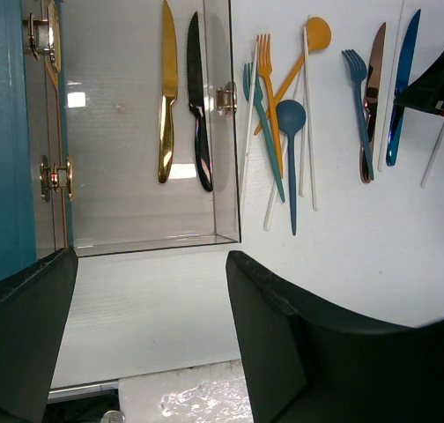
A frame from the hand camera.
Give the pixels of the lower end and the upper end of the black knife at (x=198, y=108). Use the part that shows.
(x=205, y=192) and (x=189, y=13)
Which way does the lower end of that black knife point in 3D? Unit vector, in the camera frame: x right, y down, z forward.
x=0.08, y=0.99, z=0.09
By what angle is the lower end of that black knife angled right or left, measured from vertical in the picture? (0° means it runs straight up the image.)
5 degrees right
